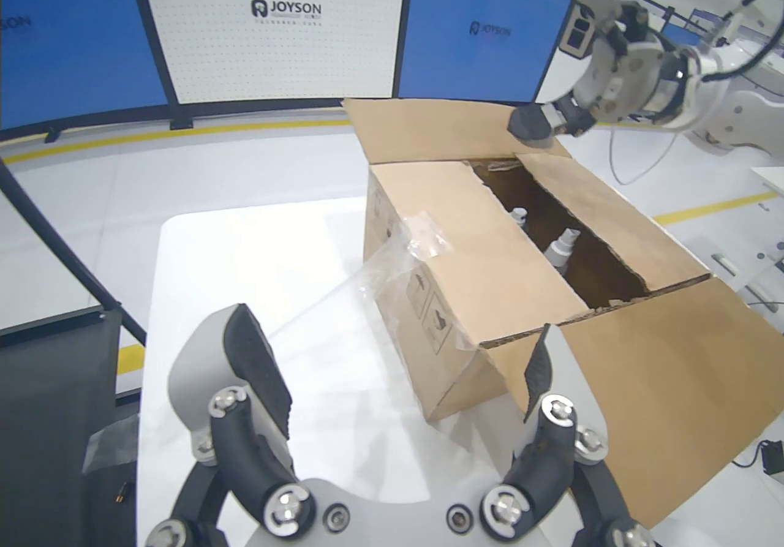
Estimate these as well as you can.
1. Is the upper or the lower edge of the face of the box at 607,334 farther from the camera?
the upper edge
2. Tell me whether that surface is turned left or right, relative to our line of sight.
right
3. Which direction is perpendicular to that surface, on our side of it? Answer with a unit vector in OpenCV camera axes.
(0.10, -0.71, -0.70)
